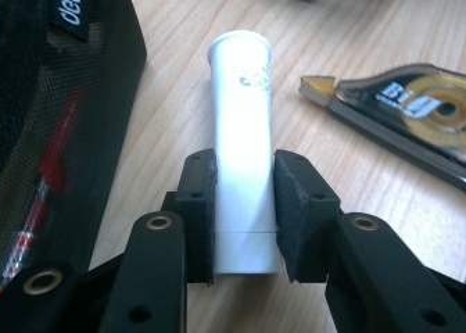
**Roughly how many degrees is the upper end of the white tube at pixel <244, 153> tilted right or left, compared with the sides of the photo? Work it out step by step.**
Ends: upper <241, 31>; lower <248, 272>
Result: left by 2°

